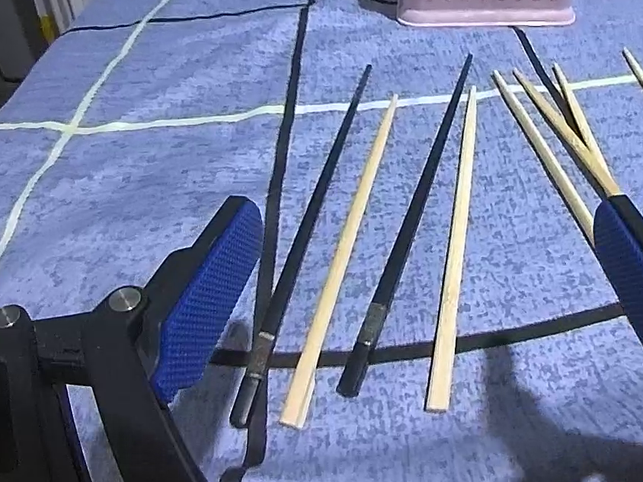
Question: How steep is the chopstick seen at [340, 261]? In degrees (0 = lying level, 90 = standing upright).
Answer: 1 deg

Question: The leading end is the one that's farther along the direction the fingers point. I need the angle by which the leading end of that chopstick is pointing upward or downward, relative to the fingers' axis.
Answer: up by 17 deg

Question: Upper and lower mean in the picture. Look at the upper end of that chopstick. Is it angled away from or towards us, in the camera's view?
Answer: away

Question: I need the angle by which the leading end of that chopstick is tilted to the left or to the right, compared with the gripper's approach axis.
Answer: right by 8 deg

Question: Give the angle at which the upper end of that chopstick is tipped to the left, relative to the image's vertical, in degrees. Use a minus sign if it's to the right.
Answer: -18

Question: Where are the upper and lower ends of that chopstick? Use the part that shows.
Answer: [395, 94] and [288, 425]

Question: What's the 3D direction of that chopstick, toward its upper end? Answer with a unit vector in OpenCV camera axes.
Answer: [0.30, -0.78, 0.55]

